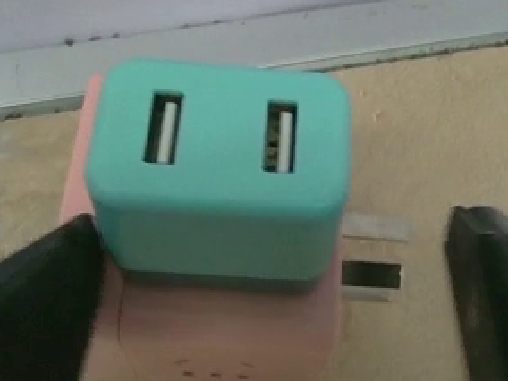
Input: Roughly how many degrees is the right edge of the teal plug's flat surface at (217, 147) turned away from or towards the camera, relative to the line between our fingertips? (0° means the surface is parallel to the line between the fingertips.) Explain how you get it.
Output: Normal (right, down, forward): x=0.12, y=-0.36, z=-0.93
Line between the fingertips: x=1.00, y=0.01, z=-0.08
Result: 11 deg away
